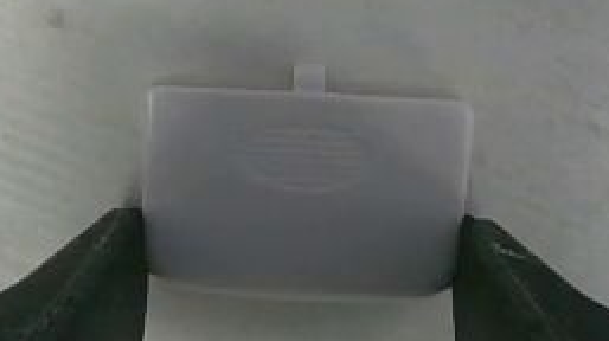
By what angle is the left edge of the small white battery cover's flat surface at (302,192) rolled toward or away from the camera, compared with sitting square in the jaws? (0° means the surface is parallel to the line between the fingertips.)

0 deg

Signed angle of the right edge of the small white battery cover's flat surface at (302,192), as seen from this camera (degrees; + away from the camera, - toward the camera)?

0

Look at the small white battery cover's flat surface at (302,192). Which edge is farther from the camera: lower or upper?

the lower edge

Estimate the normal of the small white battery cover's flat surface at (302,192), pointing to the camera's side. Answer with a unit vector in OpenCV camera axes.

(0.00, 0.35, -0.94)

